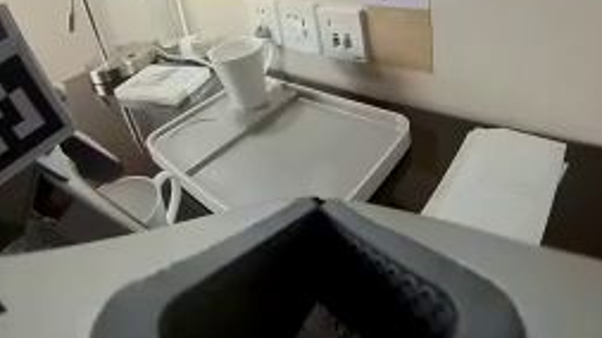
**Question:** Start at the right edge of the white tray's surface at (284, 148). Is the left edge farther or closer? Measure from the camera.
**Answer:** Farther.

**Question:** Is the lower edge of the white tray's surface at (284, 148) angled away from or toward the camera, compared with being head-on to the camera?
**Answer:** Toward the camera.

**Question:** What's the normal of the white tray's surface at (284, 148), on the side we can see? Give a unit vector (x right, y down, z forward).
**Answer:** (-0.19, -0.70, -0.68)

